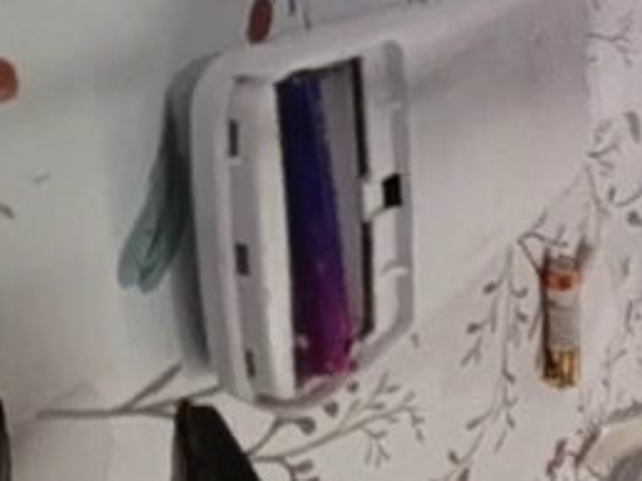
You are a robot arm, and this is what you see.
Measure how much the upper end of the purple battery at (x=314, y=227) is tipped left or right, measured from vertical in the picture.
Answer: 7° left
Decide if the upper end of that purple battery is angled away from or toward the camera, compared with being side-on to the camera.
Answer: Toward
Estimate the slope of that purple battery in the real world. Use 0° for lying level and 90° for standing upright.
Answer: 3°
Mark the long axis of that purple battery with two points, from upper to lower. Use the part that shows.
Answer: (x=294, y=75) and (x=329, y=380)
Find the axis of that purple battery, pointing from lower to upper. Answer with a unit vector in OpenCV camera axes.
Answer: (-0.12, -0.94, -0.33)
